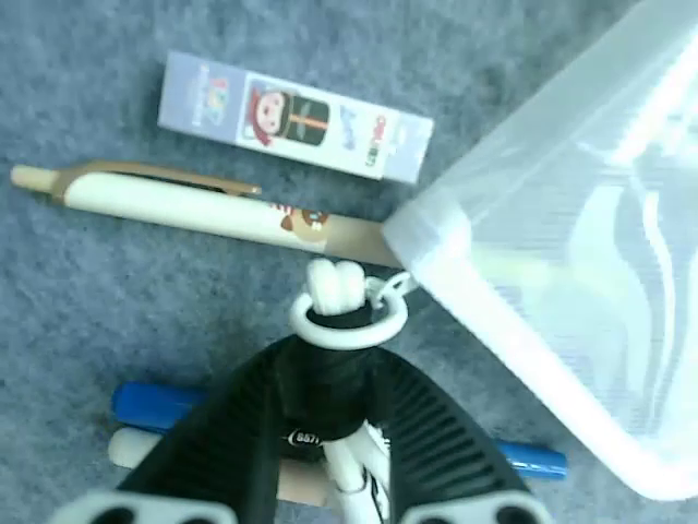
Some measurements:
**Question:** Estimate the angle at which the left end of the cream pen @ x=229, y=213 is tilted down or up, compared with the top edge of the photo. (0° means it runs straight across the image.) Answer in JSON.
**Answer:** {"direction": "up", "degrees": 12}

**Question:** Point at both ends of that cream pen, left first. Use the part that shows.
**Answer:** x=12, y=165 and x=405, y=251

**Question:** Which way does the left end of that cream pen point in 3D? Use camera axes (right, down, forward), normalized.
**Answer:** x=-0.98, y=-0.21, z=-0.08

